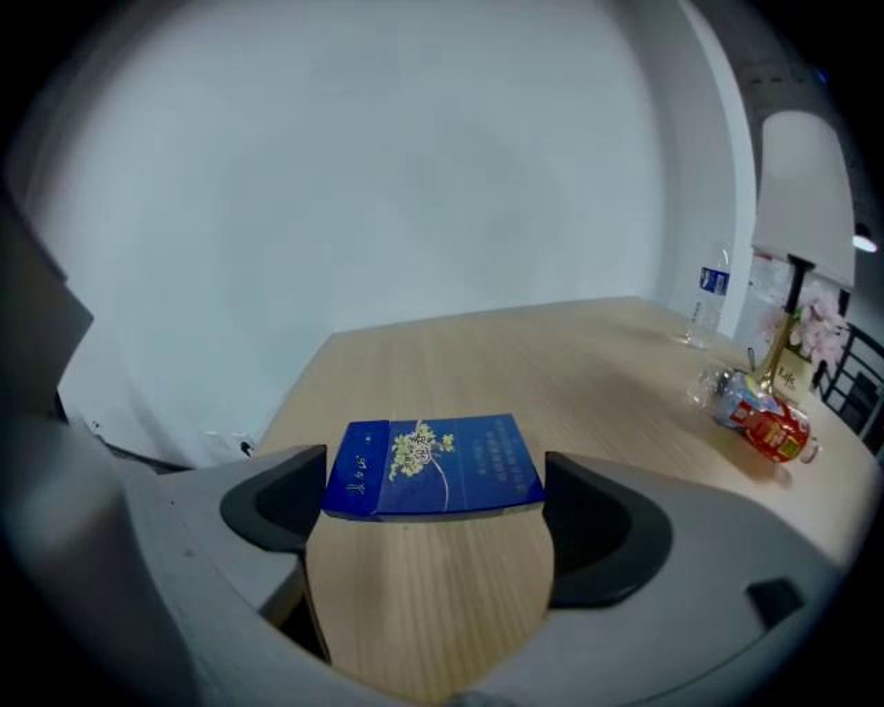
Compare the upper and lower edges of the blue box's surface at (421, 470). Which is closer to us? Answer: the lower edge
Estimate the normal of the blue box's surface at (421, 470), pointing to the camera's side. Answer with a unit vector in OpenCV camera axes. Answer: (-0.03, -0.88, -0.47)
